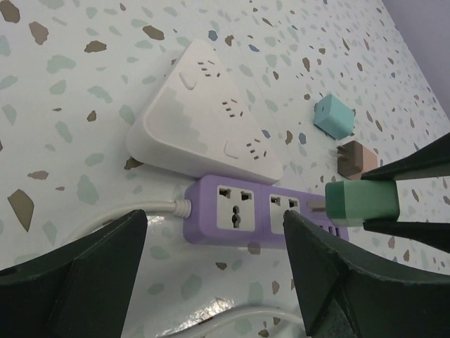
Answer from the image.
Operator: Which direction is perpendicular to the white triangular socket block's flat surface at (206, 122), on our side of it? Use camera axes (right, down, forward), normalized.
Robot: [0.60, -0.39, -0.70]
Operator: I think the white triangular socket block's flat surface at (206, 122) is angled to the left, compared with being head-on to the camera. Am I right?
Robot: No
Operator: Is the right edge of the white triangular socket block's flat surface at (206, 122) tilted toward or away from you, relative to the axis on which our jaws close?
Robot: Away from me
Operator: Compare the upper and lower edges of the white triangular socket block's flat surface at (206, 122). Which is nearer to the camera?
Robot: The lower edge
